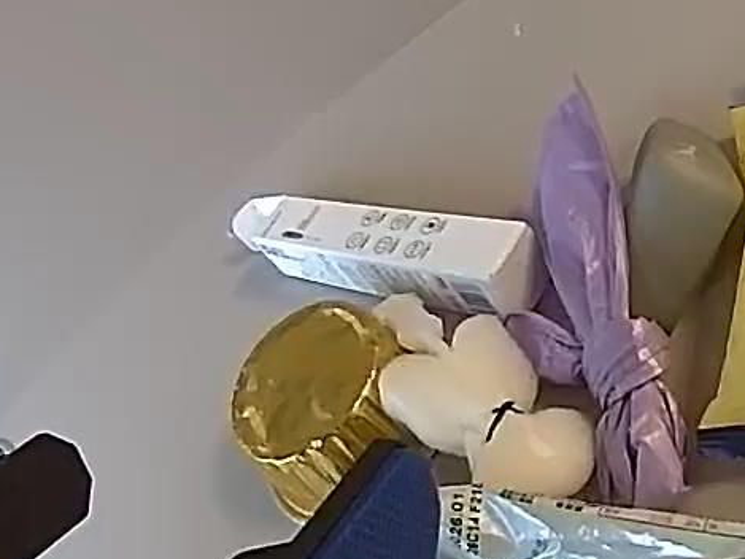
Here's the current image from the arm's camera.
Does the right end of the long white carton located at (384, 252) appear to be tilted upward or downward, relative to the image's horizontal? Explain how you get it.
Ends: right (539, 276); left (231, 224)
Result: Downward
